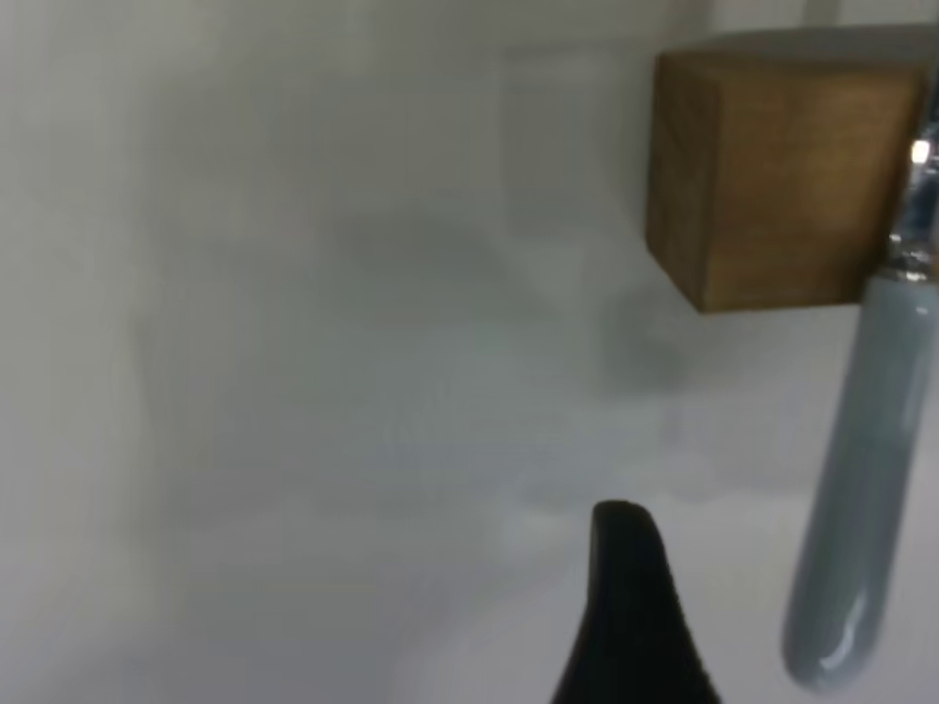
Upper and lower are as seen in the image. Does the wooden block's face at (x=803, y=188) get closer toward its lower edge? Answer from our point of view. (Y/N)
N
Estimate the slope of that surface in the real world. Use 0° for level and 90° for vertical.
1°
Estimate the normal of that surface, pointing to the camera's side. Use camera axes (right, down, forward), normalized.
x=0.05, y=0.40, z=-0.92
